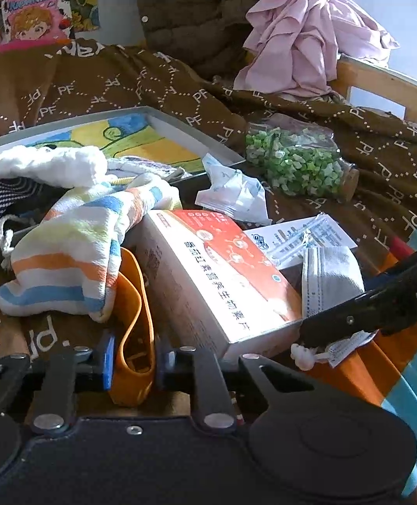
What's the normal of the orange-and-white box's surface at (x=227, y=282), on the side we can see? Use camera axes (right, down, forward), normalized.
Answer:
x=0.32, y=-0.77, z=-0.55
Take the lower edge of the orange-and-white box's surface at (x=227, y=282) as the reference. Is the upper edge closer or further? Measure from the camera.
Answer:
further
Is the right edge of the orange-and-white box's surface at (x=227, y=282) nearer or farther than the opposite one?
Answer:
farther
